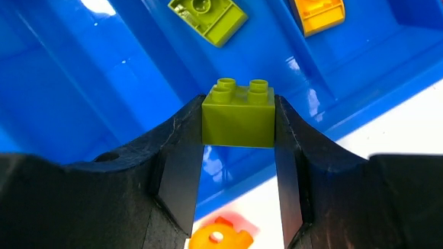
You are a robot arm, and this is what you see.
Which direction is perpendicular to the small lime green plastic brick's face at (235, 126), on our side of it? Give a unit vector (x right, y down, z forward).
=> x=-0.15, y=0.42, z=-0.89
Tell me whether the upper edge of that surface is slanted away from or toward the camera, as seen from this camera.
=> Toward the camera
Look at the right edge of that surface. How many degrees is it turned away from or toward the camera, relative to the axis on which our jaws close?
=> 3° toward the camera
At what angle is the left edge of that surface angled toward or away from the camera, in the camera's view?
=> 7° away from the camera
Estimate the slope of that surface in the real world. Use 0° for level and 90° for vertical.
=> 8°
